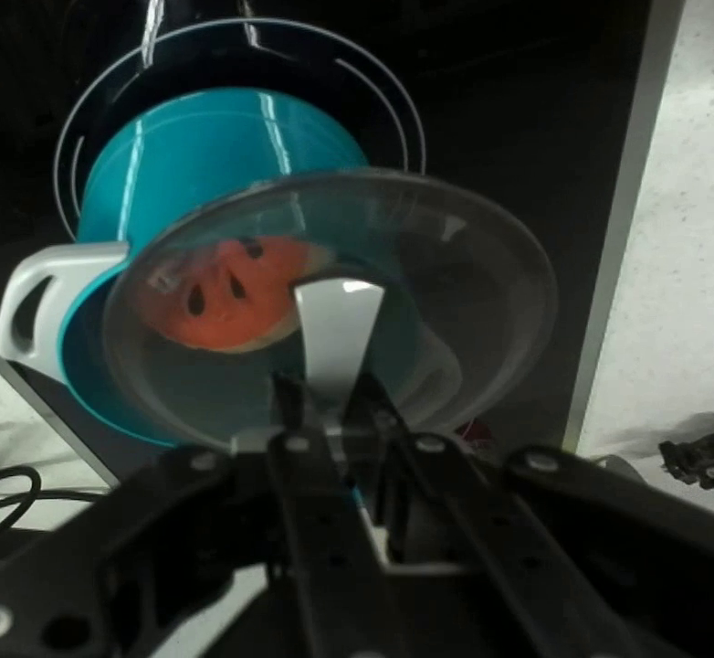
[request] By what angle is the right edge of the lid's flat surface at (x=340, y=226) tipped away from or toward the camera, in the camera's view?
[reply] Away by 11°
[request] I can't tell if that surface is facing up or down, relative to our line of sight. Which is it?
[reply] Down
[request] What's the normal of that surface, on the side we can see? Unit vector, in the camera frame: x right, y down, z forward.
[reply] (0.15, 0.72, -0.68)
